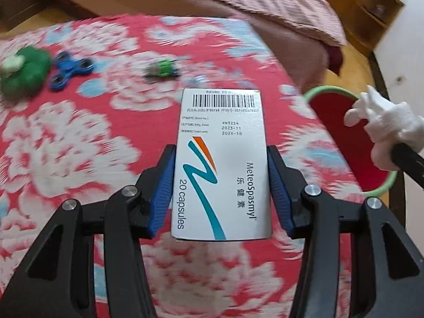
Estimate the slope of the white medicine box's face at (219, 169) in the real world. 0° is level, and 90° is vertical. 14°
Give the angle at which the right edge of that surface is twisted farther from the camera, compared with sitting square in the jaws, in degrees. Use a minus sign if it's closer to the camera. 2
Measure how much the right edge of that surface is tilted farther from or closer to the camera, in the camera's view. farther by 1°
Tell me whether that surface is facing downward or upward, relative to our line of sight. up
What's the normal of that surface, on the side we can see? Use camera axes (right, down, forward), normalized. x=0.00, y=-0.32, z=-0.95
